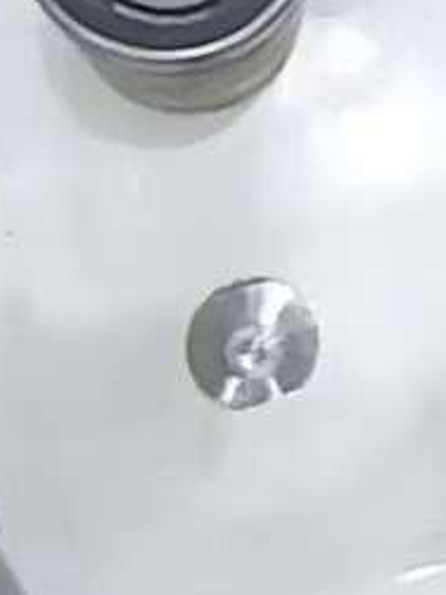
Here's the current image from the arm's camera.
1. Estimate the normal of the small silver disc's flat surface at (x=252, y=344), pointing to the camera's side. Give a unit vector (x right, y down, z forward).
(-0.05, 0.05, -1.00)
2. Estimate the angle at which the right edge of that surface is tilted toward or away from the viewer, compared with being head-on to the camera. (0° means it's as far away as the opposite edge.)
toward the viewer by 1°
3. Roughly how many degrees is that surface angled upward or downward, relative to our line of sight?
downward by 5°
